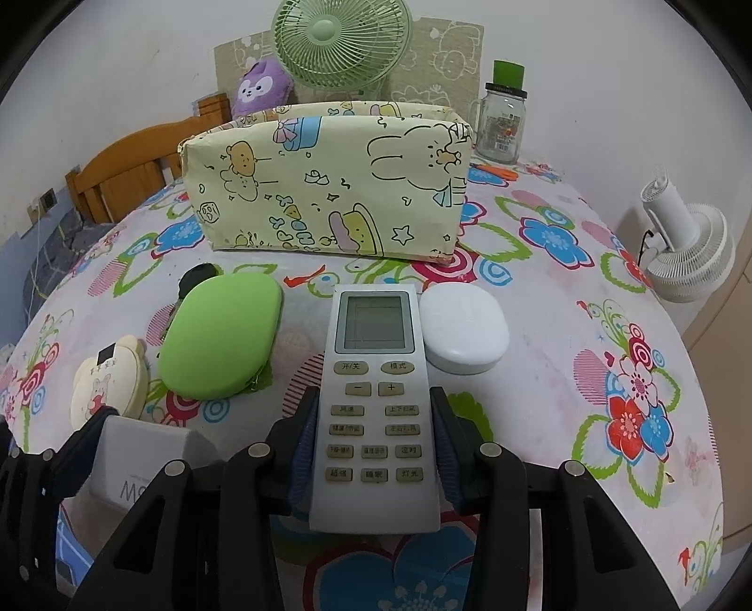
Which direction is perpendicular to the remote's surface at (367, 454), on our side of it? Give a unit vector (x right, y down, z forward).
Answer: x=-0.07, y=-0.67, z=-0.74
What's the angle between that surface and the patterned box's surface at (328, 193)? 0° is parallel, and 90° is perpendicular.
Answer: 88 degrees
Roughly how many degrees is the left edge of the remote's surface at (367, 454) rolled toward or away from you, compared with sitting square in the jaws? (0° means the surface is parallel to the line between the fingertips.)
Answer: 4 degrees away from me
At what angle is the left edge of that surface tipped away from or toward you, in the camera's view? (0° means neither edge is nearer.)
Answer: 6 degrees away from me
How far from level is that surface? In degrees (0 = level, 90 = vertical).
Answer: 5 degrees
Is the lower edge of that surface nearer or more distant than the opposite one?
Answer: nearer
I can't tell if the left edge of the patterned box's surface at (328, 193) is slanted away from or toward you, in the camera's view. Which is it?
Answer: away from me
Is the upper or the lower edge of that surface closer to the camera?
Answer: the upper edge
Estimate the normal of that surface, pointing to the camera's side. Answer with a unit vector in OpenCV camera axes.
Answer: x=-0.16, y=0.71, z=-0.69
